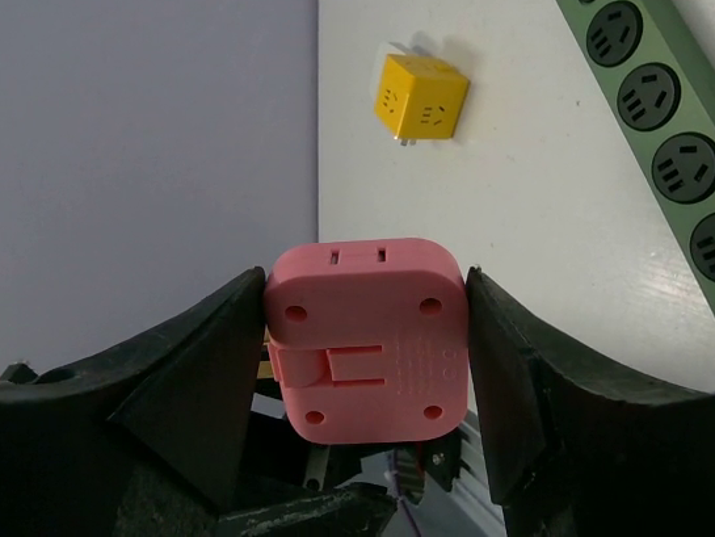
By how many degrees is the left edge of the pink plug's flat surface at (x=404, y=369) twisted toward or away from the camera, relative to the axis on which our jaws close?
0°
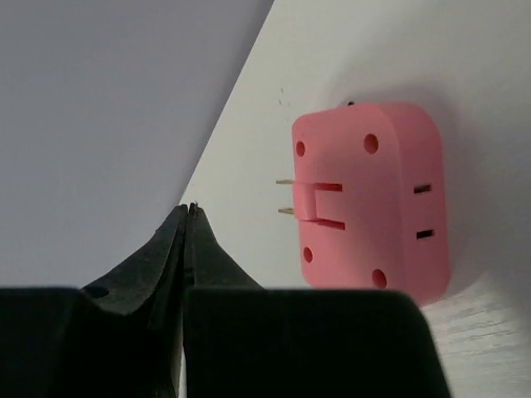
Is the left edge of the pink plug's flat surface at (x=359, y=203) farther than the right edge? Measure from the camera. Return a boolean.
true
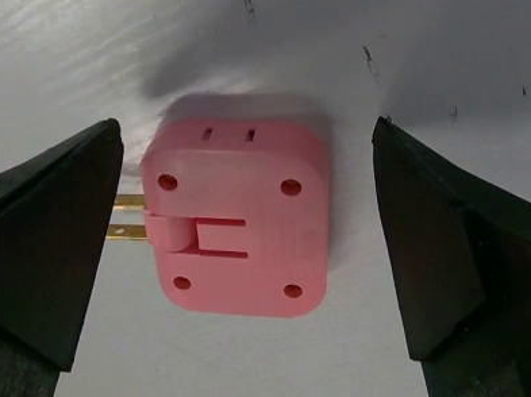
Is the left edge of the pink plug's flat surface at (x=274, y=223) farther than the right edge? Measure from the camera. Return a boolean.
true
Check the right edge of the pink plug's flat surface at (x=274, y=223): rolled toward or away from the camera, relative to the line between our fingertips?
toward the camera
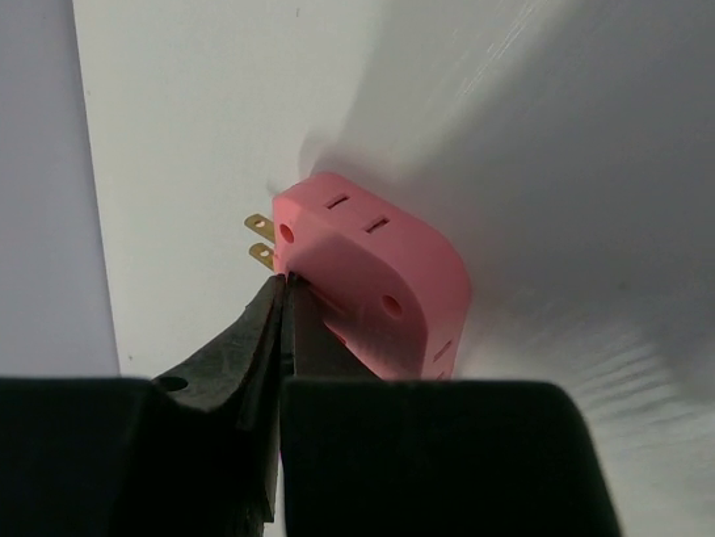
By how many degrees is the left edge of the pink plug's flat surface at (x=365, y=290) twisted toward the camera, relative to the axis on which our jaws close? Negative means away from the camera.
-47
